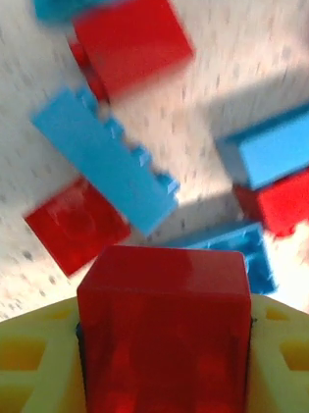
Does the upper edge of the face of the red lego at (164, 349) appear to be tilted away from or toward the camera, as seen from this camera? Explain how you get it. Normal (right, down, forward): x=-0.08, y=0.31, z=-0.95
Result: toward the camera
